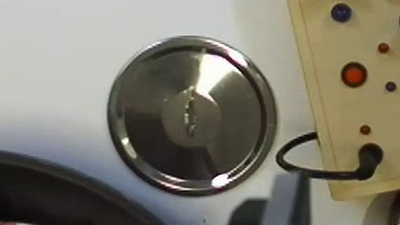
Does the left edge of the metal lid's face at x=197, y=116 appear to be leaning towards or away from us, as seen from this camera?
away

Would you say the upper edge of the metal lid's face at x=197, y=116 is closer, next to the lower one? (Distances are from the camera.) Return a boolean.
true

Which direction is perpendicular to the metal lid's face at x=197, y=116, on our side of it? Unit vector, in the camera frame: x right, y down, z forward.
[-0.20, 0.25, -0.95]

